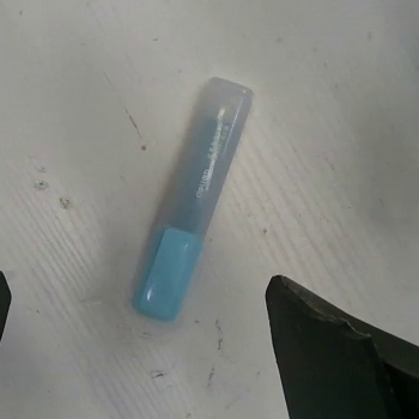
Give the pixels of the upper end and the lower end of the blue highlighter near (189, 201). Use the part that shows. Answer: (228, 81) and (152, 317)
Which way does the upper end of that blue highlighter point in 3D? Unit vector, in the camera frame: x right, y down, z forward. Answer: x=0.31, y=-0.95, z=0.02
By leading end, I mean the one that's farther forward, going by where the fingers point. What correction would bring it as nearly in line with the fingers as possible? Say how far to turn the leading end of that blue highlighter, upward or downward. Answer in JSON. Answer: {"turn": "down", "degrees": 43}
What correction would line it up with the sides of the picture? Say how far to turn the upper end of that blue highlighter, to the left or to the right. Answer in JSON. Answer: {"turn": "left", "degrees": 18}
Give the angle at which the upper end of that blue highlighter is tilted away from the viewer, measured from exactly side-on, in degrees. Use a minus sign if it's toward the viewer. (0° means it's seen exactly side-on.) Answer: 1
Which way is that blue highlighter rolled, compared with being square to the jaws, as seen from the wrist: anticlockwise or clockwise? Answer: Clockwise.
